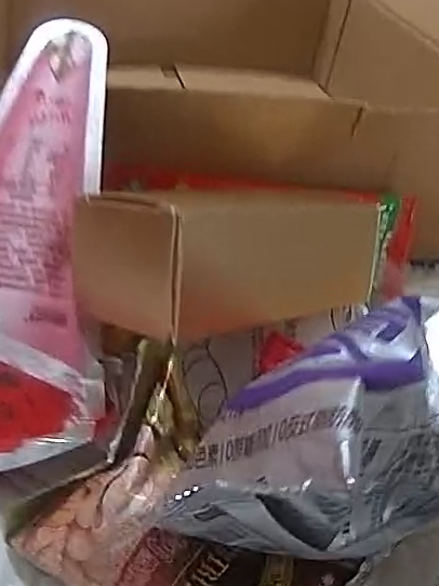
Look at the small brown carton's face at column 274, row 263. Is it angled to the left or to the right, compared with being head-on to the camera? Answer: To the right
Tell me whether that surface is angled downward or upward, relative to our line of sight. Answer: Downward
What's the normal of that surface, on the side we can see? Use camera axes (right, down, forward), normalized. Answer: [0.72, 0.23, -0.65]
